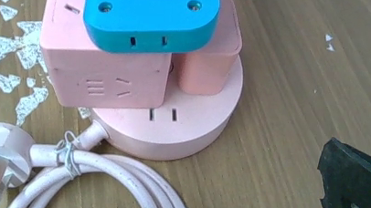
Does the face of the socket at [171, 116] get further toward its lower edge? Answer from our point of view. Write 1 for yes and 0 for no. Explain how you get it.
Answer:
Normal (right, down, forward): [0.13, -0.40, -0.91]
Result: 0
